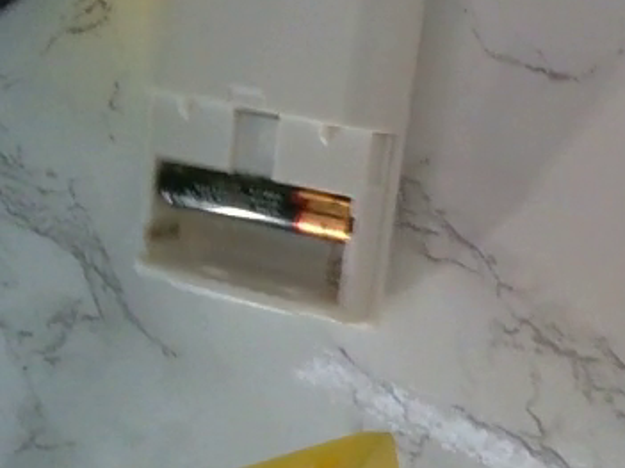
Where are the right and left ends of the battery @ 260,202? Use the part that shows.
354,224 and 156,178

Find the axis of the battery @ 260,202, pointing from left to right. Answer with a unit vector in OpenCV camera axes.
x=0.84, y=0.22, z=-0.50

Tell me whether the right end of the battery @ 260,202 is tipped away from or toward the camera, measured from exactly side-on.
Toward

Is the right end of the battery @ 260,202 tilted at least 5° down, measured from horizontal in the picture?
Yes

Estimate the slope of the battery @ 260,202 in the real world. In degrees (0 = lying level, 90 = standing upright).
1°

